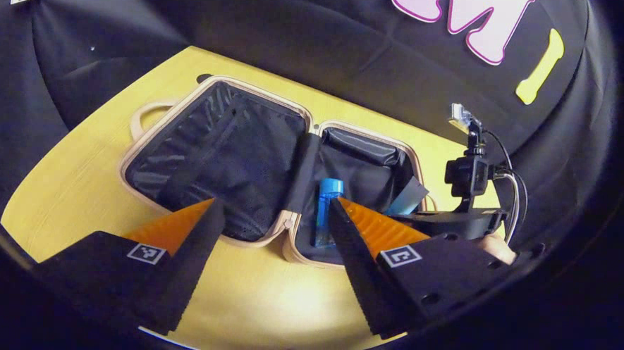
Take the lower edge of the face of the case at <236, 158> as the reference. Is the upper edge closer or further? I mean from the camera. further
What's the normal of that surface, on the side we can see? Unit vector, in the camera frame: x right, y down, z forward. (0.37, -0.44, -0.82)
